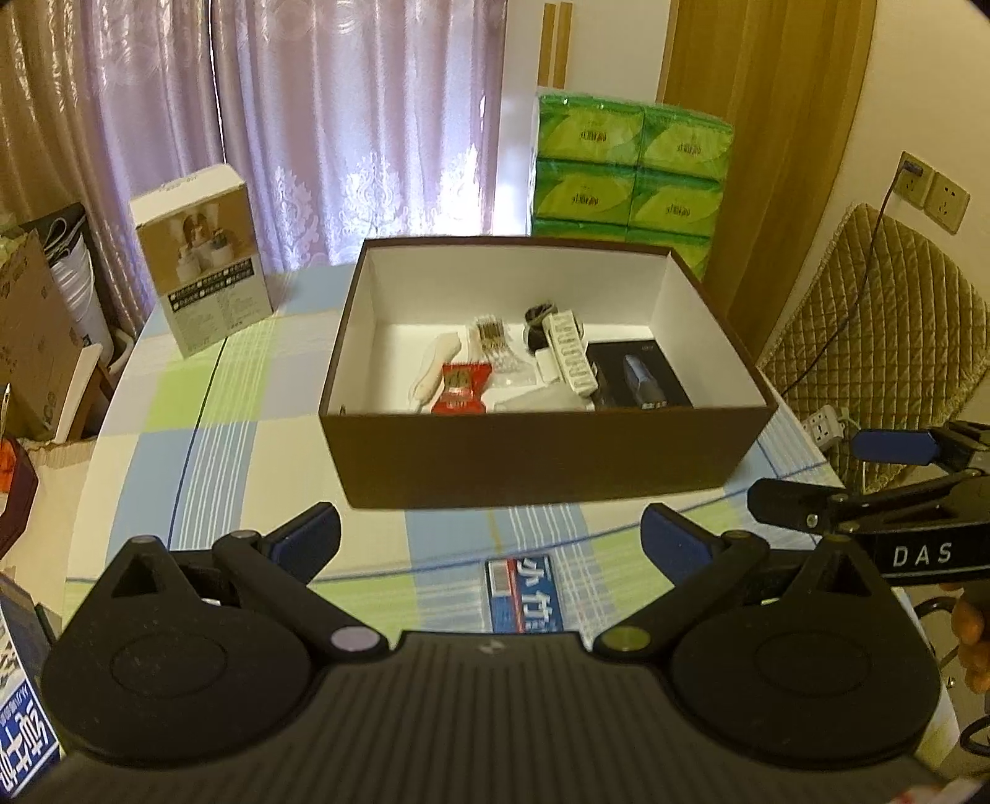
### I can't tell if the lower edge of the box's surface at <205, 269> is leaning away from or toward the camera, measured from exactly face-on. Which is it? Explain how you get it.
Normal (right, down, forward): (0.70, 0.57, -0.44)
Result: away

